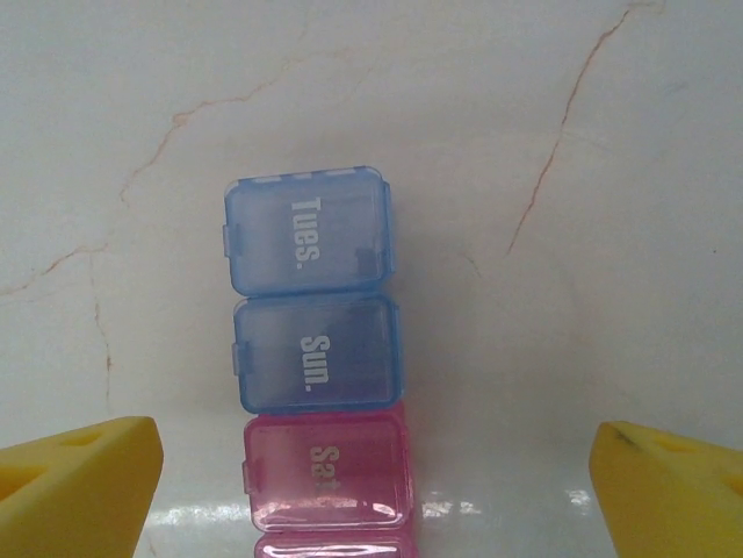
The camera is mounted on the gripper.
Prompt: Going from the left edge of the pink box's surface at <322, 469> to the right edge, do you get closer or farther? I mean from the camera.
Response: closer

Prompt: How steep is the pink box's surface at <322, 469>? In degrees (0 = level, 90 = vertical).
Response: 0°

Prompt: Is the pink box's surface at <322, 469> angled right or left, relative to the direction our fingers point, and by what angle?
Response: 6° left

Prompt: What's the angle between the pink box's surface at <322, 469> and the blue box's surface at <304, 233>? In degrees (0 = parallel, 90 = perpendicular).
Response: 1°

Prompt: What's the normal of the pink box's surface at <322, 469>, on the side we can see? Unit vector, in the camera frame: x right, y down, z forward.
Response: x=-0.10, y=0.02, z=-0.99

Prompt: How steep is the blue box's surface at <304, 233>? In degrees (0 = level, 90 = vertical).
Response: 2°

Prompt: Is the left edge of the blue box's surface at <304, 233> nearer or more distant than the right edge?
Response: more distant

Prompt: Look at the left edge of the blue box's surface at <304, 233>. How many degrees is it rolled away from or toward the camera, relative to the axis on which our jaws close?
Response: 5° away from the camera

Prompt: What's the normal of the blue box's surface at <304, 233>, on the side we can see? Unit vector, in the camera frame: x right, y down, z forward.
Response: x=-0.09, y=0.04, z=-1.00

